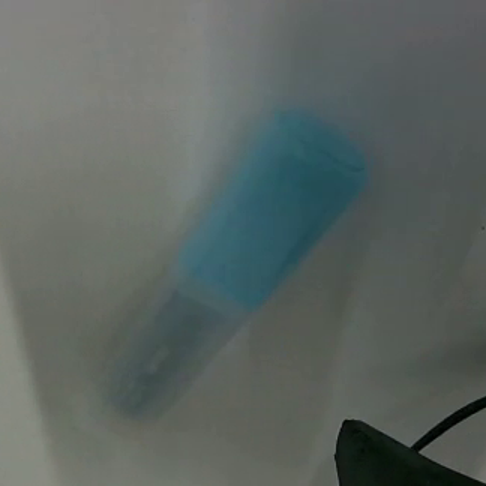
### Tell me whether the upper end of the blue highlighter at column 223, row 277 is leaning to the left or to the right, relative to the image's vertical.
to the right

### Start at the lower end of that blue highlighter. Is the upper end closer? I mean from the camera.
yes

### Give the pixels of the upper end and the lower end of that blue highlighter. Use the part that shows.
column 332, row 128 and column 123, row 413

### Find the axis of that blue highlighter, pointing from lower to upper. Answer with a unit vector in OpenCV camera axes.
(0.50, -0.69, -0.53)

